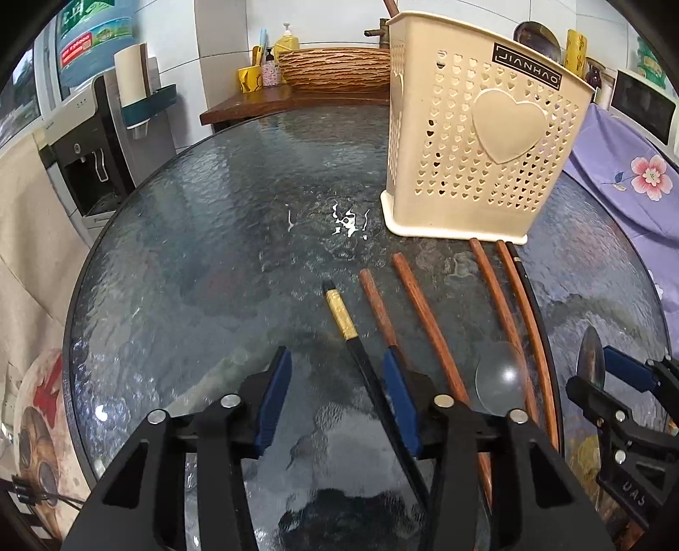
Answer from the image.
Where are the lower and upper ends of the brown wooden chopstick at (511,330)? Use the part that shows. (536,425) and (471,239)
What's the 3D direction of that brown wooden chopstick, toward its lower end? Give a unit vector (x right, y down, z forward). [0.02, 0.75, -0.66]
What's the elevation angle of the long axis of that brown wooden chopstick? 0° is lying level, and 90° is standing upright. 1 deg
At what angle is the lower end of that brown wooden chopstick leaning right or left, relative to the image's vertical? right by 19 deg
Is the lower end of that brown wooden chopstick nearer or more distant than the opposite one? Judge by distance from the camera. nearer
